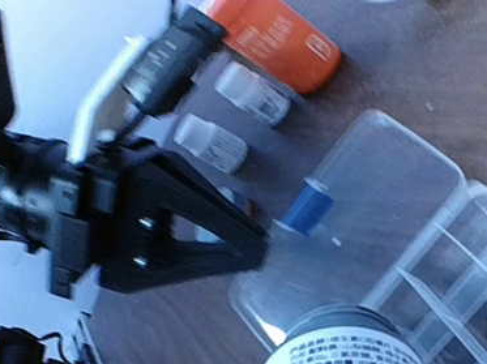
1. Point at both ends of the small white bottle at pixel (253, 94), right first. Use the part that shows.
(285, 115) and (221, 73)
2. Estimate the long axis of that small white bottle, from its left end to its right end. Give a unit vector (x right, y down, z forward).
[0.81, 0.47, 0.35]
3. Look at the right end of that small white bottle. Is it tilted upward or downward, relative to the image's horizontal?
downward
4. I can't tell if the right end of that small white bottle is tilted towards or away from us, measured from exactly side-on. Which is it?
away from us
